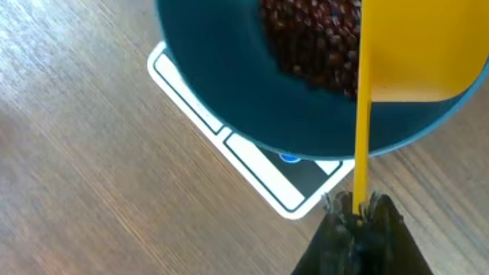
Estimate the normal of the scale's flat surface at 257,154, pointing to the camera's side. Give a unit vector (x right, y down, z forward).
(-0.48, 0.28, -0.83)
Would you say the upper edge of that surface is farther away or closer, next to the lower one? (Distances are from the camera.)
closer
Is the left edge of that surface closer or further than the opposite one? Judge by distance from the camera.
further
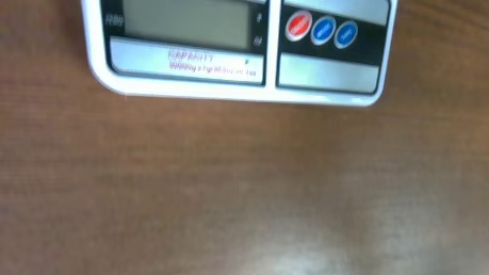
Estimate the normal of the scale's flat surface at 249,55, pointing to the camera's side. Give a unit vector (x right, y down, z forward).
(0.30, 0.23, -0.93)
